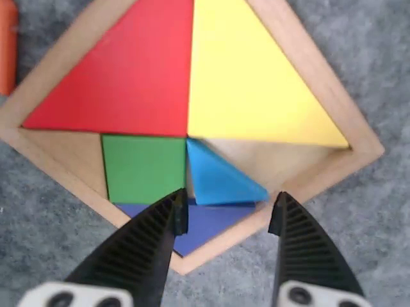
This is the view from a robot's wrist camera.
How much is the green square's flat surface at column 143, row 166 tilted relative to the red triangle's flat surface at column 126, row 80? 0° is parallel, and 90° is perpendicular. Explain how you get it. Normal (right, down, forward): [-0.06, 0.45, -0.89]
Other normal: [-0.04, 0.44, -0.90]
Result: 1 degree
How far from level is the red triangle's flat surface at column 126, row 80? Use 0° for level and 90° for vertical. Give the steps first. Normal (right, down, forward): [-0.04, 0.44, -0.90]
Up: [-0.03, 0.45, -0.89]
Result: 1 degree
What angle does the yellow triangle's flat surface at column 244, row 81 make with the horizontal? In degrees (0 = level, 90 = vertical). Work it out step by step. Normal (right, down, forward): [-0.03, 0.44, -0.90]
Up: [-0.03, 0.45, -0.89]
Result: 1 degree
